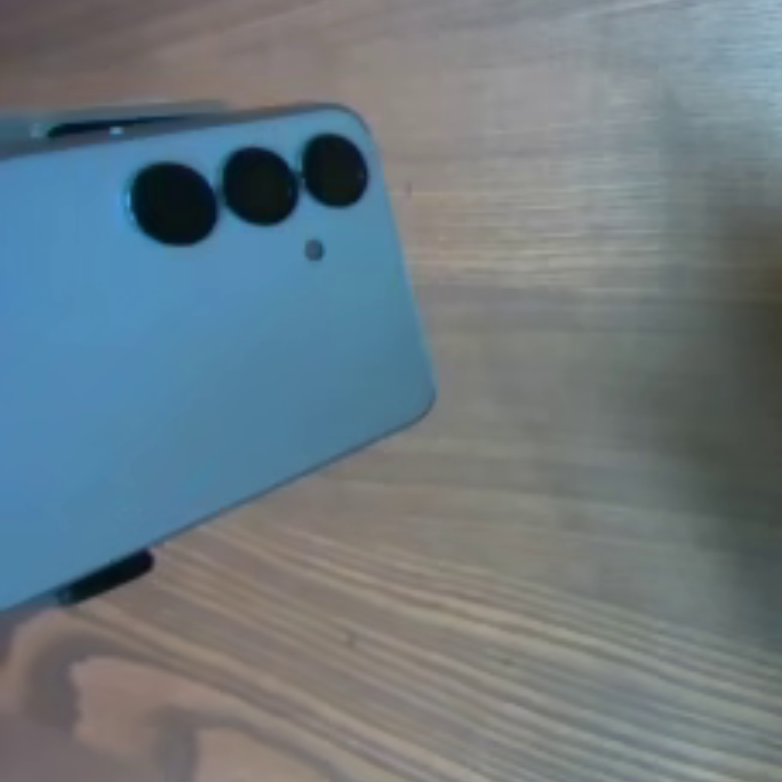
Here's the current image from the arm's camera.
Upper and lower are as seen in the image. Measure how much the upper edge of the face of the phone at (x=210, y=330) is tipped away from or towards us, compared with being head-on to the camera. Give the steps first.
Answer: Normal (right, down, forward): [0.62, 0.11, -0.77]
Result: towards by 6 deg
